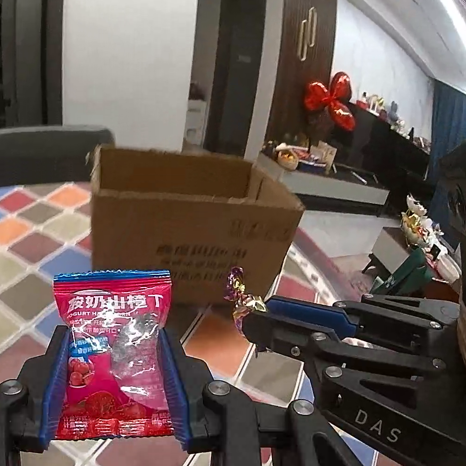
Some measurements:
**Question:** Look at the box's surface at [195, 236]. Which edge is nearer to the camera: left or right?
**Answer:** left

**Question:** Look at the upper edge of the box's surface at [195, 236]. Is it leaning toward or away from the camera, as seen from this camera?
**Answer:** toward

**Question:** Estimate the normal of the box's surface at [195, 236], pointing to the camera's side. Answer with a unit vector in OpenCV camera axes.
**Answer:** x=0.32, y=0.57, z=-0.76

